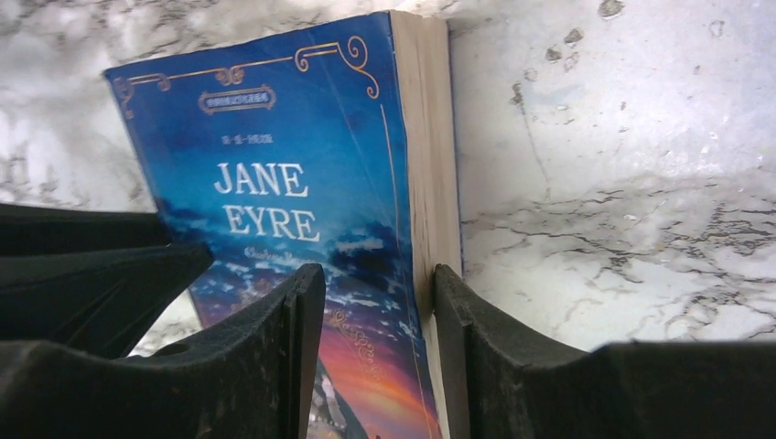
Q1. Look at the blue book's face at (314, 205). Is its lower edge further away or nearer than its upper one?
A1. Further away.

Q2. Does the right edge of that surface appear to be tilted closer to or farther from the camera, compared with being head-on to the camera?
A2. Closer.

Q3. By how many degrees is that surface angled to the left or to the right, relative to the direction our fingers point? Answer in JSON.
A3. {"direction": "left", "degrees": 29}

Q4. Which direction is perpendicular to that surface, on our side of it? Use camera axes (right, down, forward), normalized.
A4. [-0.47, 0.40, -0.79]

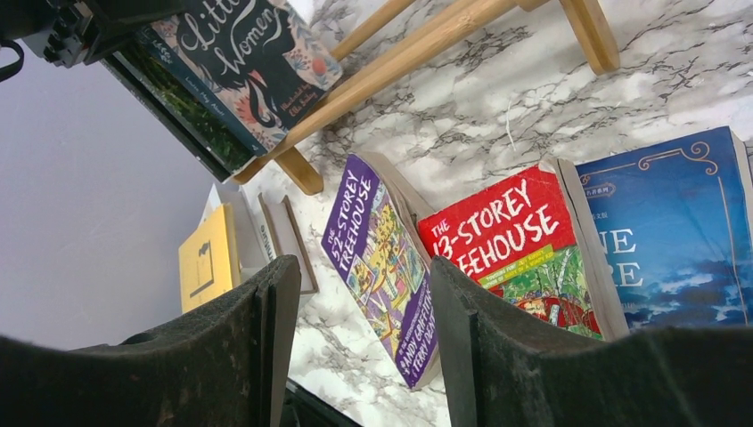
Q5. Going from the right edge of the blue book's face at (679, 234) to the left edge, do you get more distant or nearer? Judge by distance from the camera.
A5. More distant.

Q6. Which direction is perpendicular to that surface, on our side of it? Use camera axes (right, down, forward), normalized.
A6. [-0.79, 0.00, -0.62]

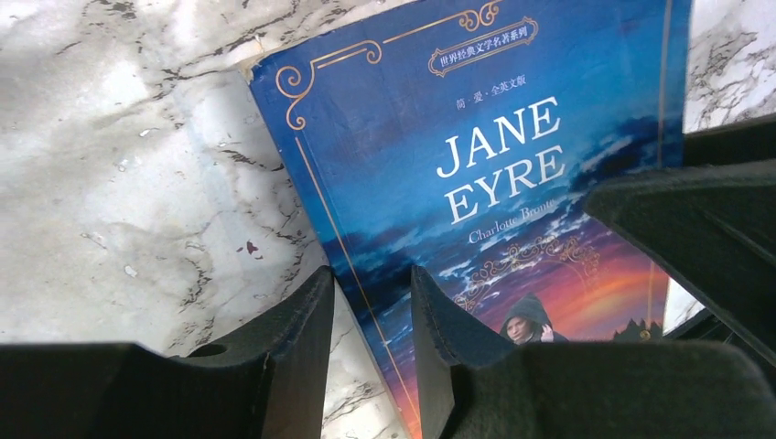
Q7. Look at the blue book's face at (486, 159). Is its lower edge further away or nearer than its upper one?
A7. Further away.

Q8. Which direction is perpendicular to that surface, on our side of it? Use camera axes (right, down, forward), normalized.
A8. [0.32, 0.39, -0.86]

